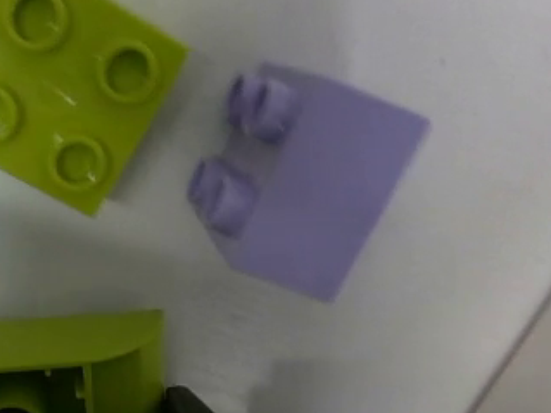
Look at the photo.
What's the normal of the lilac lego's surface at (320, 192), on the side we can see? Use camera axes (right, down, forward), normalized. [0.27, 0.27, -0.92]
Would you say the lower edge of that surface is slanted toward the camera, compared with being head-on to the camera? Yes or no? No.
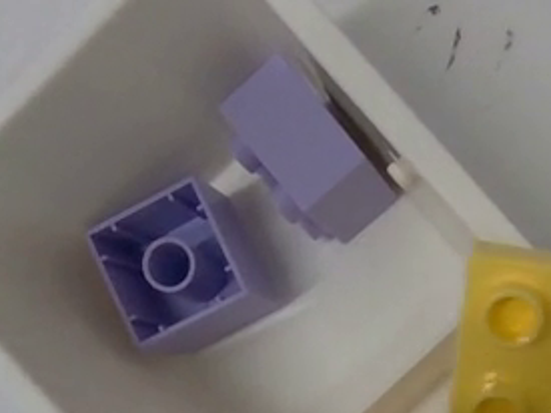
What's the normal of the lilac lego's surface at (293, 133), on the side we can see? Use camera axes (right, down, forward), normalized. [-0.33, -0.19, -0.92]
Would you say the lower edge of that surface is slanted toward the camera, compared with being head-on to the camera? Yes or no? Yes.
